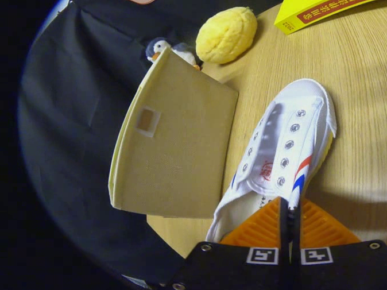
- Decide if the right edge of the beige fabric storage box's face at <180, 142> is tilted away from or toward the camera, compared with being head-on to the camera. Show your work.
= Normal (right, down, forward): [0.53, -0.08, -0.85]
Result: away
